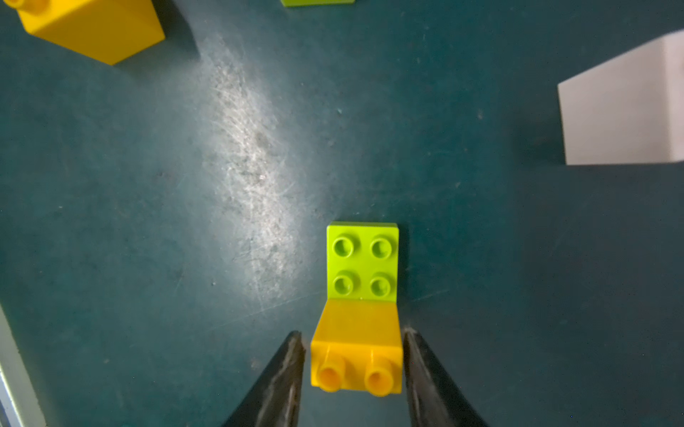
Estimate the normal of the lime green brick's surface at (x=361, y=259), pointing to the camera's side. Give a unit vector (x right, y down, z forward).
[-0.03, 0.08, -1.00]
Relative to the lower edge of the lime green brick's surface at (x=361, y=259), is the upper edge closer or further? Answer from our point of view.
Closer.
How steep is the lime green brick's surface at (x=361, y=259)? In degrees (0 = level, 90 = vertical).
5°.
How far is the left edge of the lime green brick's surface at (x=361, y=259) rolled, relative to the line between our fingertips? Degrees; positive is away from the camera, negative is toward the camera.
1
